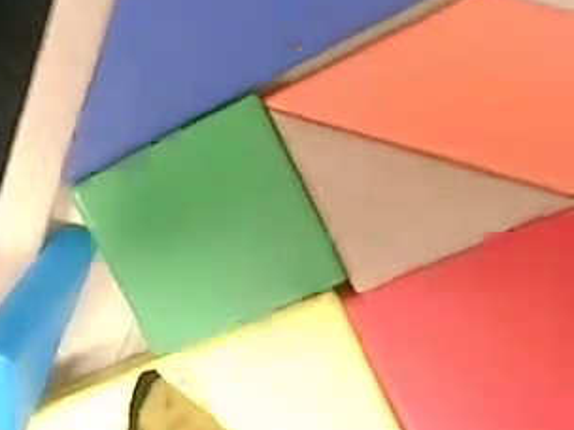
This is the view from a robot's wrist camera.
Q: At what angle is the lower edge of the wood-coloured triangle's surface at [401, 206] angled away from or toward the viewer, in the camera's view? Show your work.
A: Normal (right, down, forward): [0.14, 0.12, -0.98]
Result: away by 7 degrees
